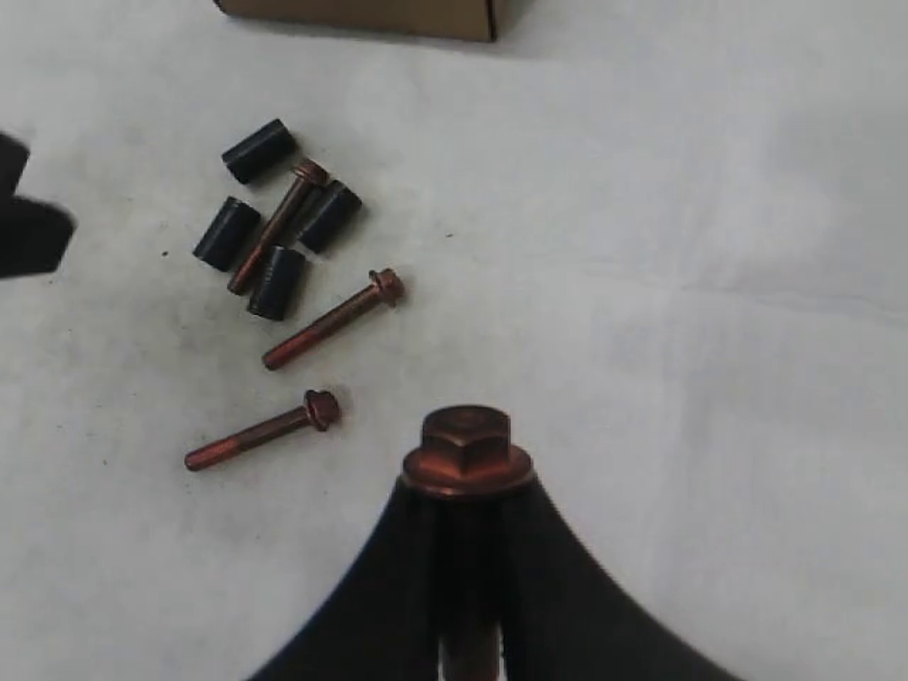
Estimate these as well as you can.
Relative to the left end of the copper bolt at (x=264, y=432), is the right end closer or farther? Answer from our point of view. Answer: Closer
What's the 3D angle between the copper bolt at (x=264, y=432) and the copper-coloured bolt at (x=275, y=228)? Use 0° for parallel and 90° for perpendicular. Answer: 34°
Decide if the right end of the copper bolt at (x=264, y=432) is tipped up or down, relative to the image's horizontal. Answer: Up
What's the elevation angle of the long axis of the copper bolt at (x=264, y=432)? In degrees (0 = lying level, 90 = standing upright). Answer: 4°
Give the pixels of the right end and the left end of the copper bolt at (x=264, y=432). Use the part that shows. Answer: (x=337, y=401) and (x=186, y=466)
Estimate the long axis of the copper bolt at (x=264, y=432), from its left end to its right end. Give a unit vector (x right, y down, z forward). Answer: (0.91, -0.39, -0.14)
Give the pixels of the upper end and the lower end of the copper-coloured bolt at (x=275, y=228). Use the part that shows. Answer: (x=318, y=164) and (x=232, y=292)
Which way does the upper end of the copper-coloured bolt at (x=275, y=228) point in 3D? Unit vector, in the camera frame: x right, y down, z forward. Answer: (0.55, -0.83, -0.02)
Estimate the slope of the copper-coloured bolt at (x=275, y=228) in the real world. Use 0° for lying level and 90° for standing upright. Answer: 4°
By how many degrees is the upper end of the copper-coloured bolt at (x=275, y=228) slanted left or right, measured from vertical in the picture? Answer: 34° right
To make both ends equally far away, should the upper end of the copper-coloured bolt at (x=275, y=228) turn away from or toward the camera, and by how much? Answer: Turn it 2° away from the camera
